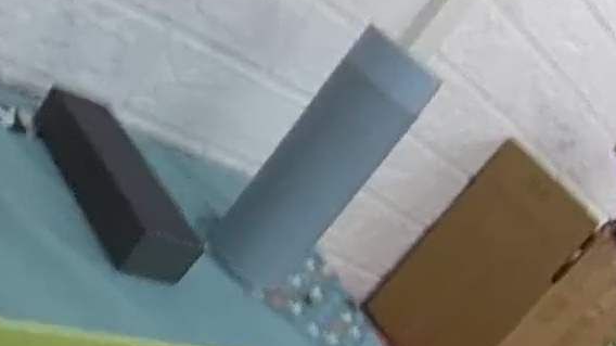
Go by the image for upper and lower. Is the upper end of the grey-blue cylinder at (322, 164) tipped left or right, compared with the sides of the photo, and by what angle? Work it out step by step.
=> Ends: upper (406, 52); lower (233, 274)
Result: 38 deg right
